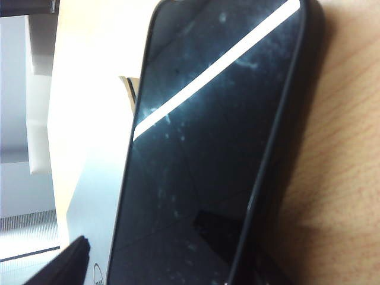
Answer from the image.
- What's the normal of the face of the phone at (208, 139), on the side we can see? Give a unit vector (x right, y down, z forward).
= [-0.77, -0.01, -0.64]
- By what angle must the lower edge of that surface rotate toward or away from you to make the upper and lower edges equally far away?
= Turn it 2° away from me
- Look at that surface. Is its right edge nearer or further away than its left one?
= Nearer
